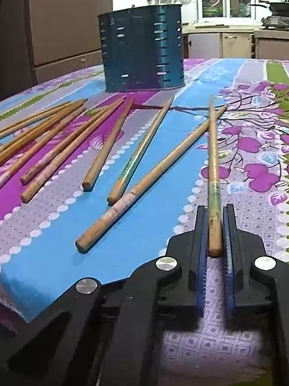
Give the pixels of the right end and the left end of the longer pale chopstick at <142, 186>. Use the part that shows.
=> <209, 123> and <77, 250>
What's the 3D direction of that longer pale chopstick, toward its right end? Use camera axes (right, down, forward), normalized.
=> [0.55, -0.55, 0.63]
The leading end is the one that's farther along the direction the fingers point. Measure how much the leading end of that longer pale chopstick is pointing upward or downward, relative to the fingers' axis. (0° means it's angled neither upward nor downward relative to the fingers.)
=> 11 degrees up
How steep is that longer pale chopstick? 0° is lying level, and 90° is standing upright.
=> 0 degrees
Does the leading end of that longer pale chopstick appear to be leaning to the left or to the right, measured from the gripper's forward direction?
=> right
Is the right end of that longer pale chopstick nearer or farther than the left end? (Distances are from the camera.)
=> farther
